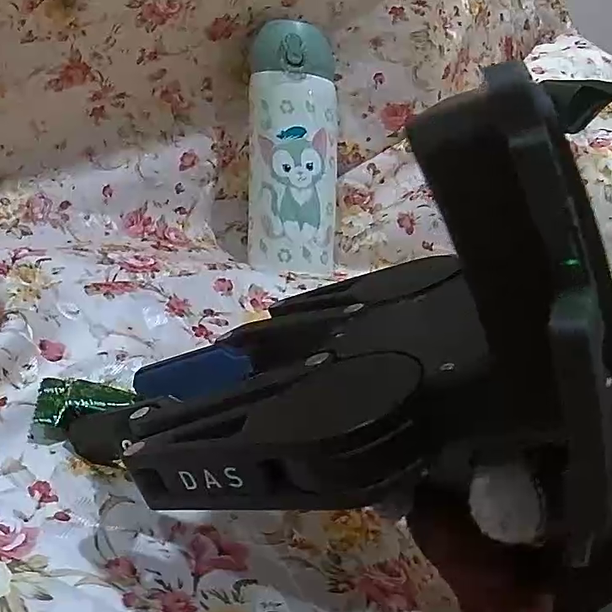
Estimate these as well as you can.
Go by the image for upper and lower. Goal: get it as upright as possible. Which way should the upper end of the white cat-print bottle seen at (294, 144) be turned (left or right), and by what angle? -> Turn it 12° right.
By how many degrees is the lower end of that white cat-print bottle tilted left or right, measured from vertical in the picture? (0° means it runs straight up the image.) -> 0°.
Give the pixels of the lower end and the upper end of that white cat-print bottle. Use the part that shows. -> (289, 272) and (290, 18)
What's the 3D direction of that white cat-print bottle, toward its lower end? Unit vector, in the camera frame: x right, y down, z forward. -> x=-0.13, y=0.98, z=0.14
